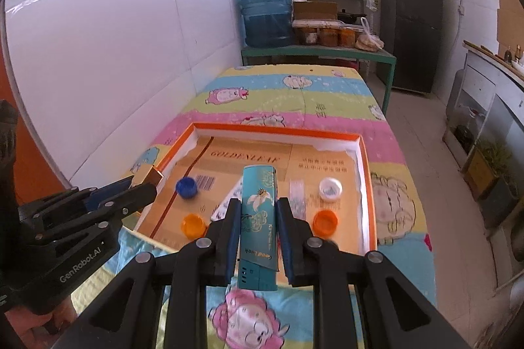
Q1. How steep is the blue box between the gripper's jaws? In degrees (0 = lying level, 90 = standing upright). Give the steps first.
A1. Ends: upper (257, 165); lower (260, 291)
Axis, lower to upper (right, down, forward): [-0.03, -0.88, 0.47]
Up: [-0.08, -0.68, -0.73]
Result: 15 deg

